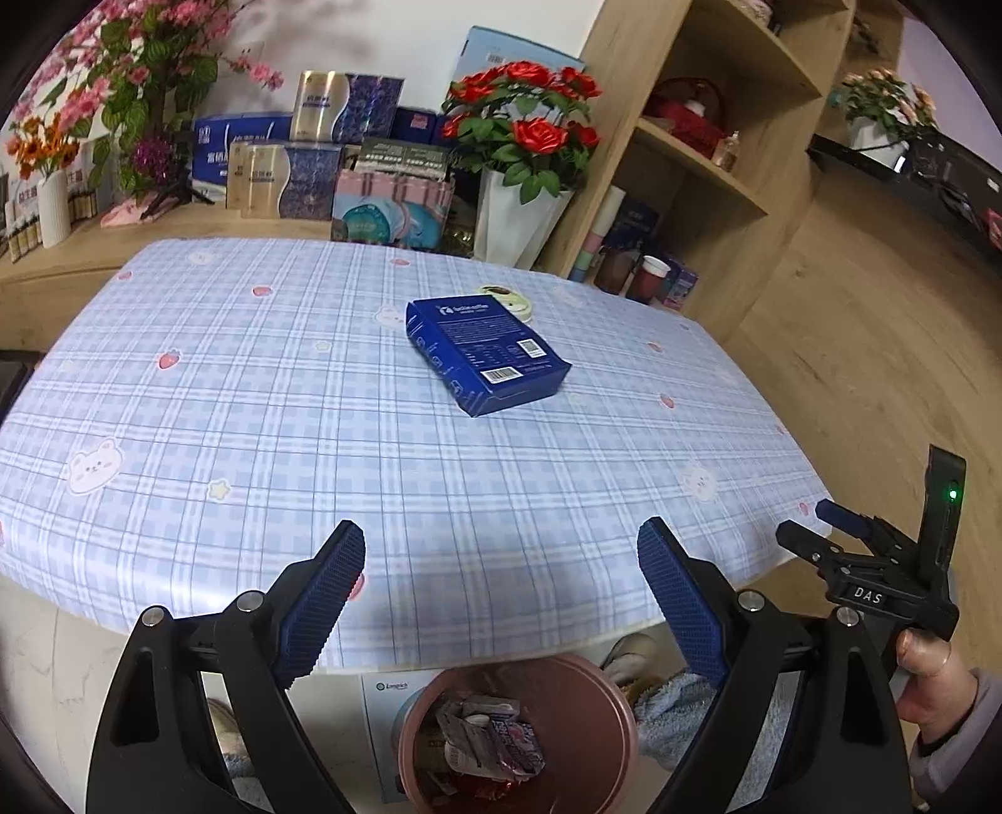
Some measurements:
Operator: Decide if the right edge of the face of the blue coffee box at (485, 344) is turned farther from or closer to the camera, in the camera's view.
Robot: Farther from the camera
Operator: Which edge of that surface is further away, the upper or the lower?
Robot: The upper edge
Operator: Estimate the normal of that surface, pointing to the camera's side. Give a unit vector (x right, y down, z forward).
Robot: (0.33, -0.70, -0.64)
